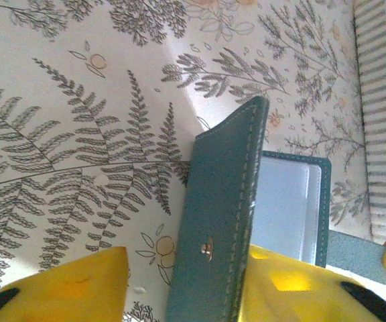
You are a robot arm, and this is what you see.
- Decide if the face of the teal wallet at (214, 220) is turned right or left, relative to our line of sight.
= Left.
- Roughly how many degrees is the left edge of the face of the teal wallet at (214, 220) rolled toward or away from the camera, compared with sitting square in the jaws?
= 71° away from the camera.
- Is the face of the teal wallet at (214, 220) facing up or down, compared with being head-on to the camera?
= Up.
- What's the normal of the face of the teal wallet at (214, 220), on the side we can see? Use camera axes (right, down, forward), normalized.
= x=-0.93, y=-0.21, z=-0.29
